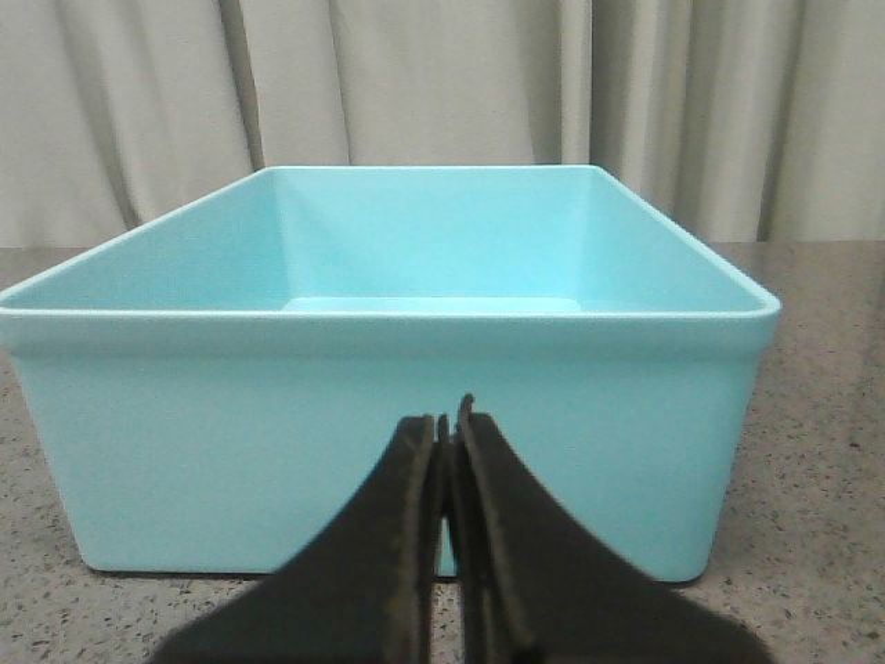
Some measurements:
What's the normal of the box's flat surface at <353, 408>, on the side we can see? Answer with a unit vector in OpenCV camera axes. (-0.05, 0.46, -0.89)
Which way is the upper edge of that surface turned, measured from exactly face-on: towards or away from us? Towards
